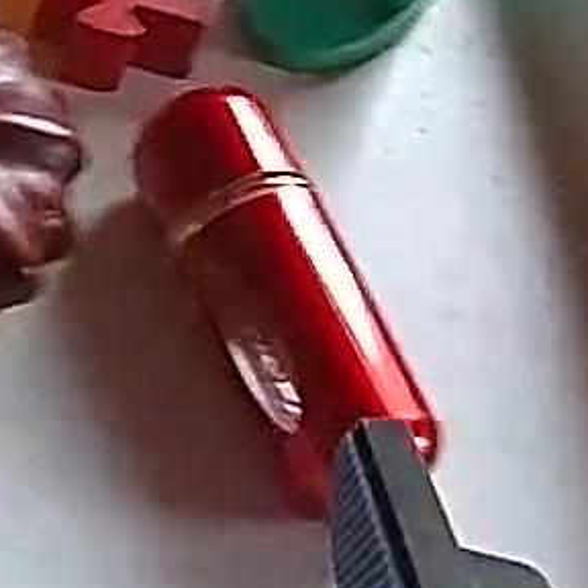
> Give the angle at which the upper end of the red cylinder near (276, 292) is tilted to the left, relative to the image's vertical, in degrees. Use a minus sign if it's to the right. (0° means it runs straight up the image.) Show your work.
Ends: upper (172, 97); lower (380, 488)
Result: 28
